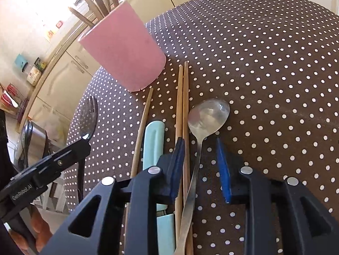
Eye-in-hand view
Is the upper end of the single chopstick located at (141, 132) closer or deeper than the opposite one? Deeper
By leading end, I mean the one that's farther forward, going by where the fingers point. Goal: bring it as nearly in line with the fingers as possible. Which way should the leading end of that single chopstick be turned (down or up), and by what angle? Turn it down by 45 deg
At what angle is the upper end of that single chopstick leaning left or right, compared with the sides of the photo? Right by 12 deg
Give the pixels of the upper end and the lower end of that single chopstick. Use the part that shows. (152, 87) and (133, 178)
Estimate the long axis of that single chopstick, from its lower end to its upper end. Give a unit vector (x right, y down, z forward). x=0.15, y=-0.93, z=0.33
